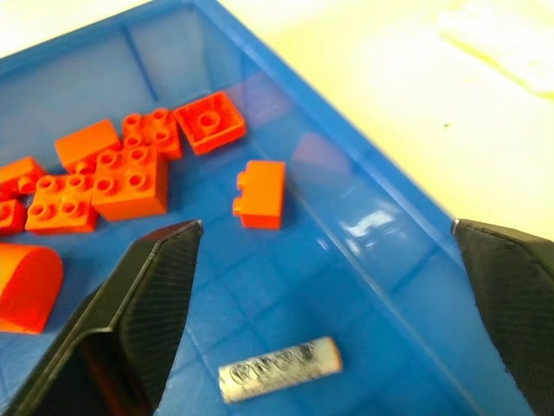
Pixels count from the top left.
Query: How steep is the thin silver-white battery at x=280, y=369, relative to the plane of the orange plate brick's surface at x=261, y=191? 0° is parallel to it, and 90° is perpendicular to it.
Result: 3 degrees
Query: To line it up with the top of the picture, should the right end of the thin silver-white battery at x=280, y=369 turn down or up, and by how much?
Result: Turn it down by 16 degrees
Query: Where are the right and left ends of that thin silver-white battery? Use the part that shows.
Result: x=338, y=352 and x=219, y=387
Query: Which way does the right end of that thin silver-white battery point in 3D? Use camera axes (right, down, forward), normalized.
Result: [0.96, -0.24, 0.11]
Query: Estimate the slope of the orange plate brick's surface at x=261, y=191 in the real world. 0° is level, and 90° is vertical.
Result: 6 degrees
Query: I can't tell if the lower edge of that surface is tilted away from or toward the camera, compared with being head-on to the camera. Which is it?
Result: Toward
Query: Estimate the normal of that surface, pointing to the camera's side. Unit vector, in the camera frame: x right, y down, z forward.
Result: [0.05, -0.42, -0.90]
